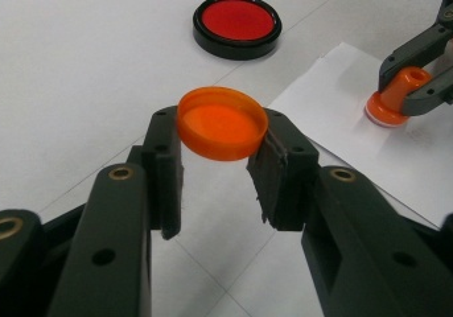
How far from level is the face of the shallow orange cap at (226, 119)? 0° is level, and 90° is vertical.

8 deg

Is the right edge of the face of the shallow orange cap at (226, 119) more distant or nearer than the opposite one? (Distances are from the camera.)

more distant

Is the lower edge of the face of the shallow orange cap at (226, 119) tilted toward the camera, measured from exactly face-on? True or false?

true

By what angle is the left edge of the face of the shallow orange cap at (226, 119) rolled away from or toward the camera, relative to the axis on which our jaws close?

toward by 11 deg

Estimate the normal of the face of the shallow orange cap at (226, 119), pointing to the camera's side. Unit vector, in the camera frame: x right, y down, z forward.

[0.27, -0.54, -0.80]

